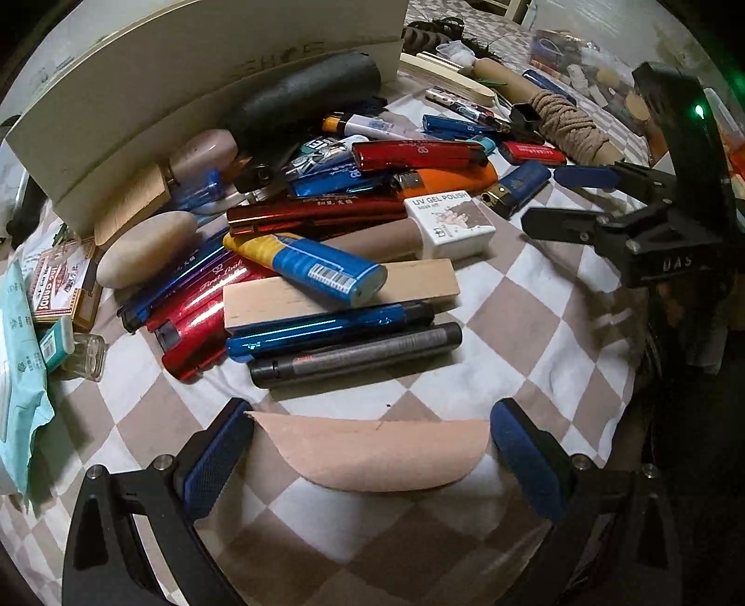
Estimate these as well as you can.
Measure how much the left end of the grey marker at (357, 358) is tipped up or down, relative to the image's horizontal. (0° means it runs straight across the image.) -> Down by 11°.
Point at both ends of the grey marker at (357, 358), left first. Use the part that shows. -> (250, 377) and (462, 334)
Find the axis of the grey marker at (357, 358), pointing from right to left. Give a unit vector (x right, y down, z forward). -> x=-0.97, y=0.18, z=-0.13
